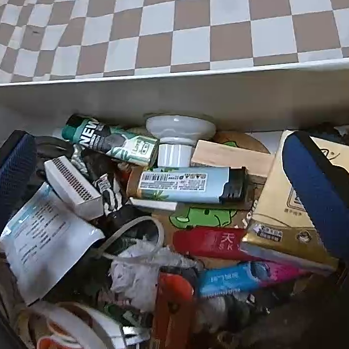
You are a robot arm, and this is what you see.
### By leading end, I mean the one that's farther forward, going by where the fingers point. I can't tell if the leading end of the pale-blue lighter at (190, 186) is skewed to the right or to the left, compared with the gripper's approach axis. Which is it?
Left.

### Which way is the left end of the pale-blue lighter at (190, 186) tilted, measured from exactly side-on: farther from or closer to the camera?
Farther.

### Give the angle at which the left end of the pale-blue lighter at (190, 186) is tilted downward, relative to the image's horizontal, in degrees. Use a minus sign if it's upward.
-2

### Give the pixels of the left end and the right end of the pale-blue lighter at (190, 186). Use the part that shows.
(131, 182) and (249, 186)

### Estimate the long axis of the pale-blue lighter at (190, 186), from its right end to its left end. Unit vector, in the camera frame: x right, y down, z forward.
[-0.90, -0.04, 0.44]

